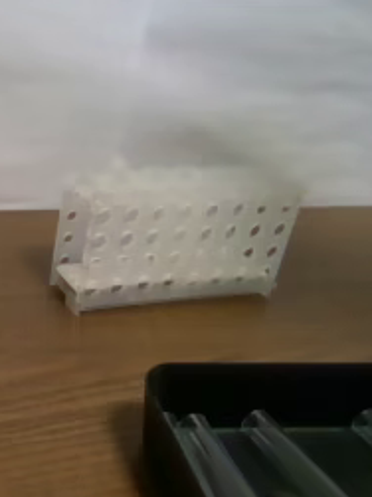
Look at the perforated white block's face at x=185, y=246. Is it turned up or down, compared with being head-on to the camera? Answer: down
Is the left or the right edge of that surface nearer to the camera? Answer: left
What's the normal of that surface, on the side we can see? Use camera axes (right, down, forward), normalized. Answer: [0.47, 0.43, -0.77]
